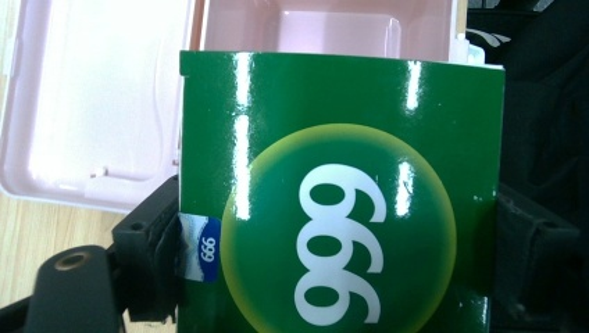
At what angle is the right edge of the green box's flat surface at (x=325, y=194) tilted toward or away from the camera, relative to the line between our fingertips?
0 degrees
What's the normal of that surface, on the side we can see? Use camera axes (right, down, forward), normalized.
[-0.01, 0.04, -1.00]
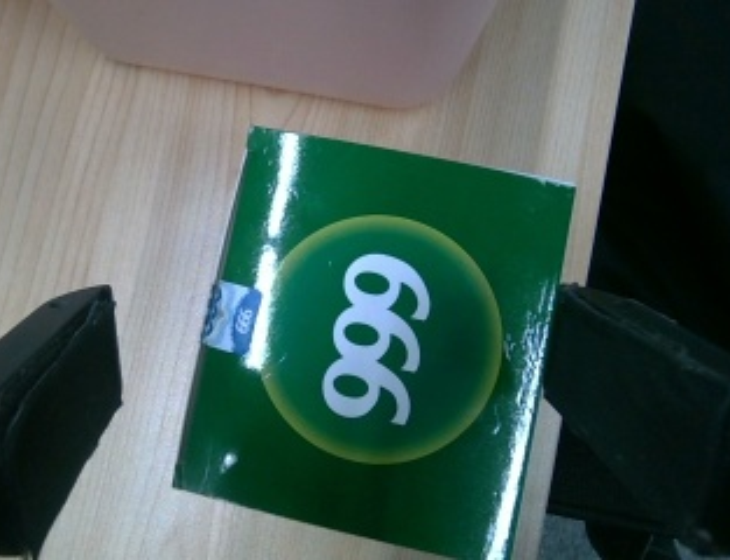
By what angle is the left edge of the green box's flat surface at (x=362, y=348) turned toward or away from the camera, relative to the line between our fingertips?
Away from the camera by 4 degrees
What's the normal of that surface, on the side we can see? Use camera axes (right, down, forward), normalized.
[0.10, -0.09, -0.99]
